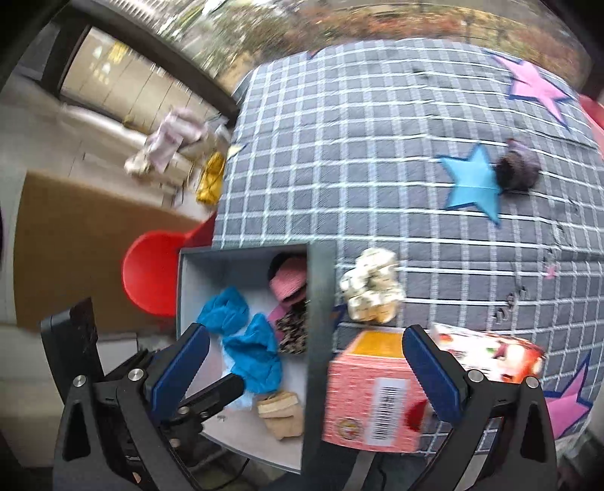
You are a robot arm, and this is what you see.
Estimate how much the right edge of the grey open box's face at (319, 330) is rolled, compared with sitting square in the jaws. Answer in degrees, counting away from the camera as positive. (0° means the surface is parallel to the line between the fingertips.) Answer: 68
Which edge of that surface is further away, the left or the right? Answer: The right edge.
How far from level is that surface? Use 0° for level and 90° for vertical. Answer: 89 degrees.
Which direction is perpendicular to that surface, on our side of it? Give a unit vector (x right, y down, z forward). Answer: x=0.93, y=-0.05, z=-0.38
